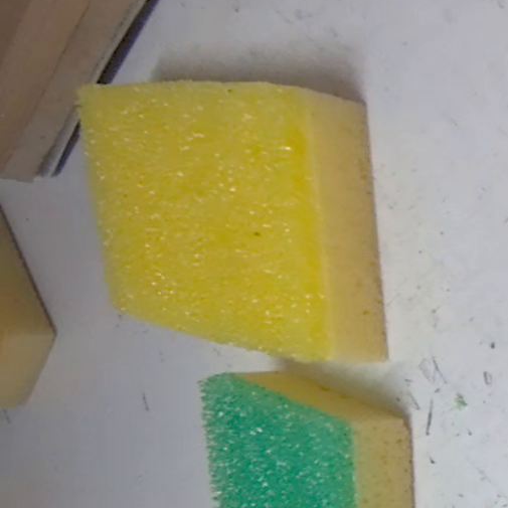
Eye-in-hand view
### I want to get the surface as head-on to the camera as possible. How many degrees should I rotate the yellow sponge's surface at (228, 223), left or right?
Turn it right by 68 deg.

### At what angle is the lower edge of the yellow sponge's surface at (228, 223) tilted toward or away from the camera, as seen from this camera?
Away by 3 deg.

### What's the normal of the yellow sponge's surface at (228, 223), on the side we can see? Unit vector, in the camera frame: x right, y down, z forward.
(-0.92, 0.04, -0.39)

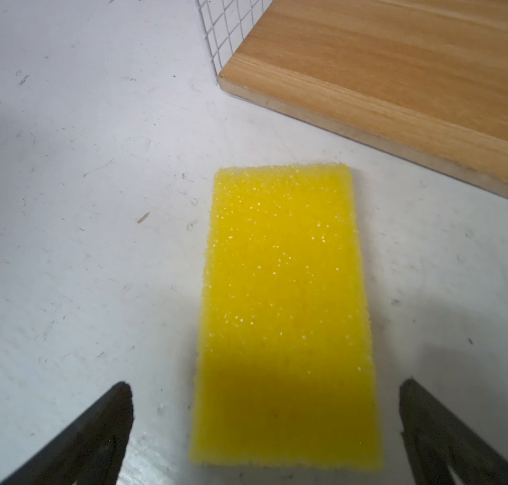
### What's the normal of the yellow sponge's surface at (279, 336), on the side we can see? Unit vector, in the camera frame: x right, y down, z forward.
(-0.17, -0.30, -0.94)

